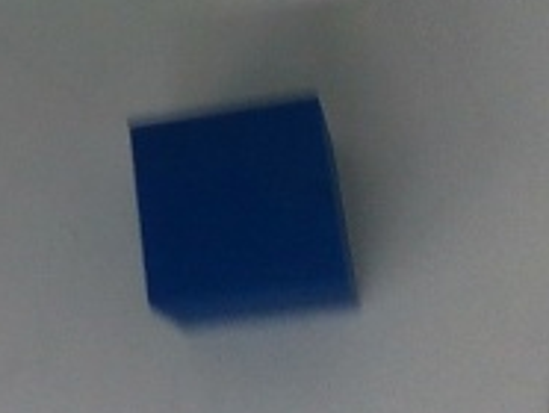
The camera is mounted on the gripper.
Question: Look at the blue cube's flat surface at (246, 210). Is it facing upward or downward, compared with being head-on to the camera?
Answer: Upward.

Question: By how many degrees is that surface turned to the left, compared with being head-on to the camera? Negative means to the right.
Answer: 6

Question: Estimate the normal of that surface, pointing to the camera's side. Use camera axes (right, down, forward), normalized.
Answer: [-0.09, -0.16, -0.98]

